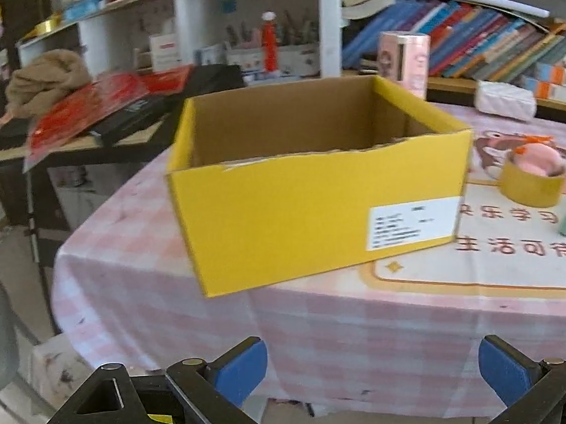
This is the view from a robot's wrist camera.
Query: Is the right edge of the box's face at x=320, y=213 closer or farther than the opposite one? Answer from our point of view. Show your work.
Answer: Normal (right, down, forward): [0.19, 0.52, -0.83]
Result: Farther
